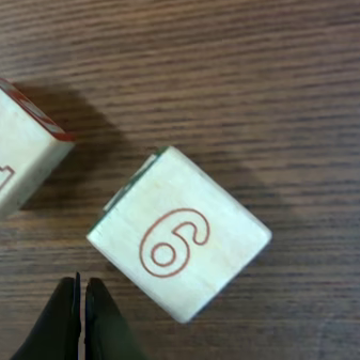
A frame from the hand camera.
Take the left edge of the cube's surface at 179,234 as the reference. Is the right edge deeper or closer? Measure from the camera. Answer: Deeper.
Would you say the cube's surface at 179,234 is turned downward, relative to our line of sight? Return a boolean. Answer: True
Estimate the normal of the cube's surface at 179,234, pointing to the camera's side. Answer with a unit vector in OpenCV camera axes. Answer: x=0.16, y=0.09, z=-0.98
